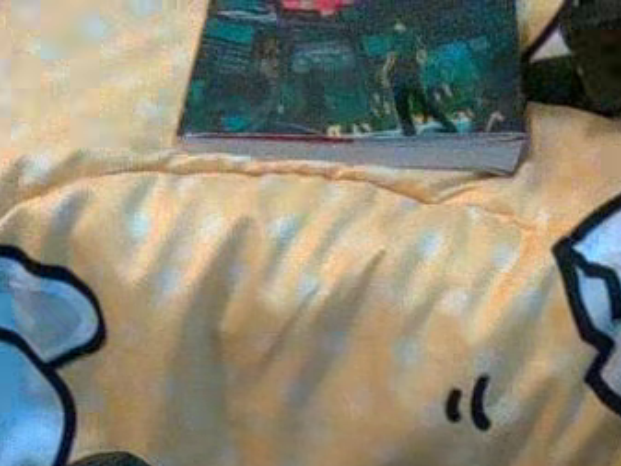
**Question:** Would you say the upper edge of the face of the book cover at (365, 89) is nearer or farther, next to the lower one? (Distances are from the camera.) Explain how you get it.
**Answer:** Normal (right, down, forward): [-0.10, -0.68, -0.73]
Result: Farther.

